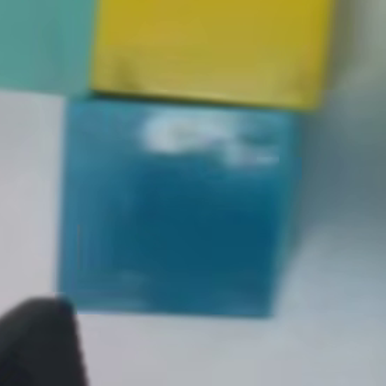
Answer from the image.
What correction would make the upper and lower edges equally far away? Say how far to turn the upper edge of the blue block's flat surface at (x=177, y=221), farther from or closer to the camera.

Turn it 12° farther from the camera.

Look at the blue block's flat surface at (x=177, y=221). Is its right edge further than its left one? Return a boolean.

False

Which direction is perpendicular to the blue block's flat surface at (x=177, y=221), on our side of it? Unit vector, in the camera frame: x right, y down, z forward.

[-0.18, 0.17, -0.97]

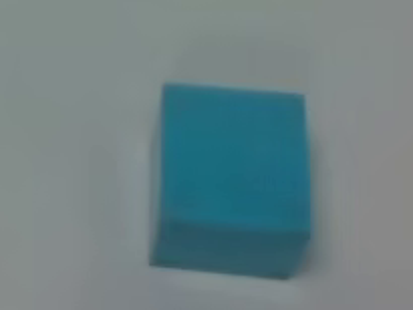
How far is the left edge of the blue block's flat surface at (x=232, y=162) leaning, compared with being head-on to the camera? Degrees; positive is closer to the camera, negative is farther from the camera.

7

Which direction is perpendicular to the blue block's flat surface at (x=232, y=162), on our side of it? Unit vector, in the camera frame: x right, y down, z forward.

[0.10, -0.43, -0.90]

